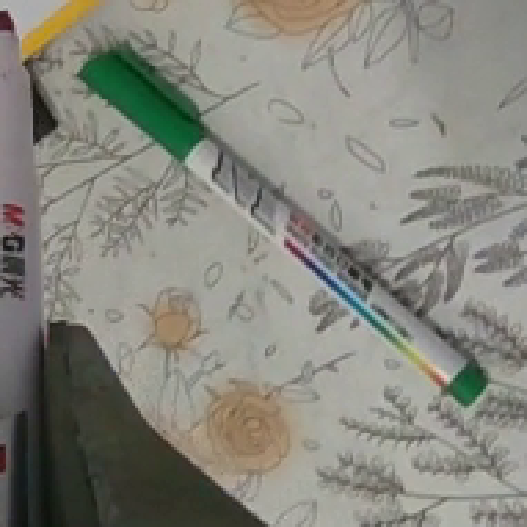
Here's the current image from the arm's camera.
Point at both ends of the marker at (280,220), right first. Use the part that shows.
(477,396) and (94,55)

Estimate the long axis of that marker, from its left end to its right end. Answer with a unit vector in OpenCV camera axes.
(0.73, 0.67, -0.15)

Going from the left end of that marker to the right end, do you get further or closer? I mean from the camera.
closer

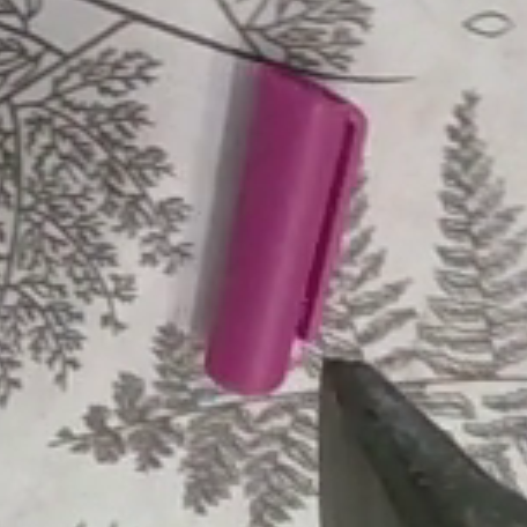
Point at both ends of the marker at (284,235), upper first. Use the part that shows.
(319,76) and (249,395)

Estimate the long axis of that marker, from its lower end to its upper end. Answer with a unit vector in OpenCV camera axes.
(0.20, -0.92, -0.32)

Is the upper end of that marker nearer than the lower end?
yes

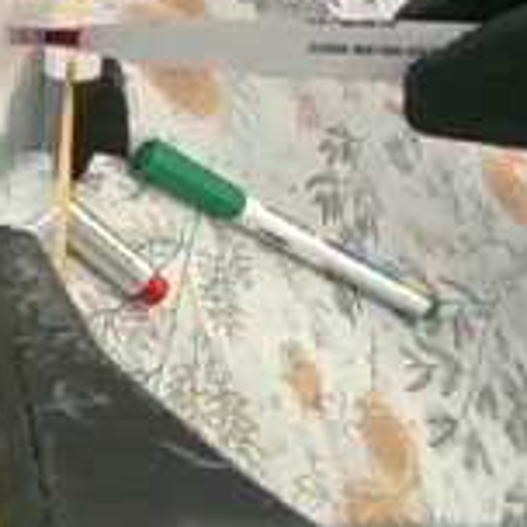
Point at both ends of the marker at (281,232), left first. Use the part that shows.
(135,150) and (434,316)

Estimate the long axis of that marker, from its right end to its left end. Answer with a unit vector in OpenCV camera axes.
(-0.64, -0.34, -0.69)

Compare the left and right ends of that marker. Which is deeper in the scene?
right

